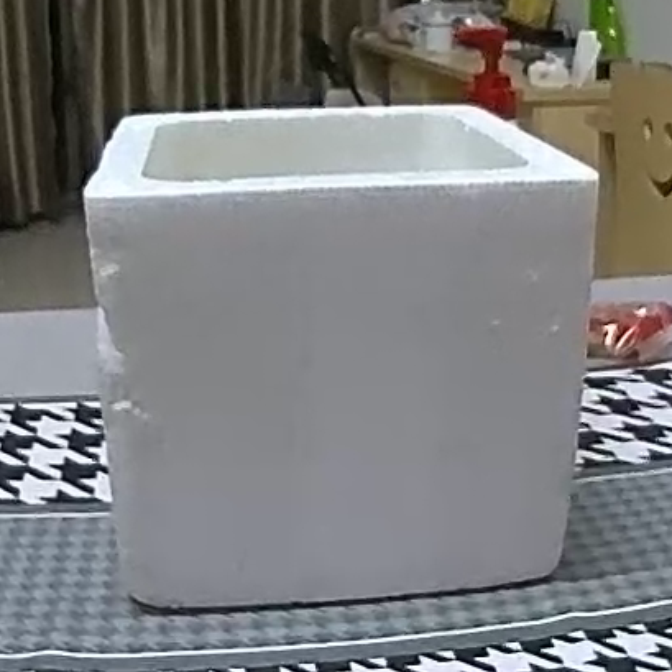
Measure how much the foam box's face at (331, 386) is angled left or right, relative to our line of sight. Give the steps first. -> Normal (right, down, forward): (0.12, 0.35, -0.93)
Result: 7 degrees right.
